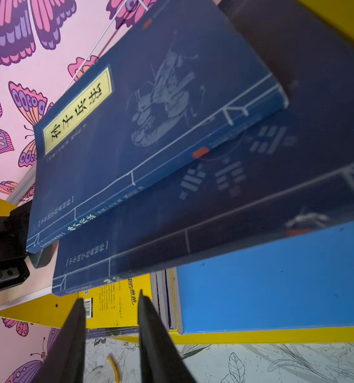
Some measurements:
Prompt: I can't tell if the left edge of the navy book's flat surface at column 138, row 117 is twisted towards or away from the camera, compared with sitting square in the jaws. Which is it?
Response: Away from the camera

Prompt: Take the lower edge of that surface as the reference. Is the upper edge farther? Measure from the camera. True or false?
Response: True

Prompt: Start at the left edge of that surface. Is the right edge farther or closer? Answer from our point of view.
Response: Closer

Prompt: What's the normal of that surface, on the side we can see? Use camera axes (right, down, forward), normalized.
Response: x=-0.47, y=-0.31, z=-0.82

